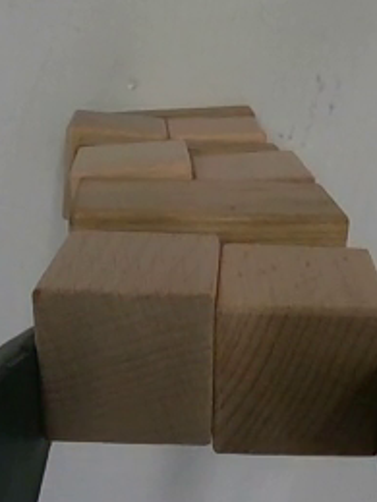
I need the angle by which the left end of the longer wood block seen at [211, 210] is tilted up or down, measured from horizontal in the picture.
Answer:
Up by 3°.
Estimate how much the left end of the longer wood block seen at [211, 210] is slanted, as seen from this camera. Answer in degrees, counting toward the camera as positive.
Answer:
-1
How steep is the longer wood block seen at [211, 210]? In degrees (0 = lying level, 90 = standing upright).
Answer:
7°.
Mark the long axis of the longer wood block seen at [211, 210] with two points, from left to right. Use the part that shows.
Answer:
[72, 203] and [348, 217]
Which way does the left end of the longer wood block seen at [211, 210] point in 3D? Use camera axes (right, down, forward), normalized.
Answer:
x=-1.00, y=-0.05, z=0.05
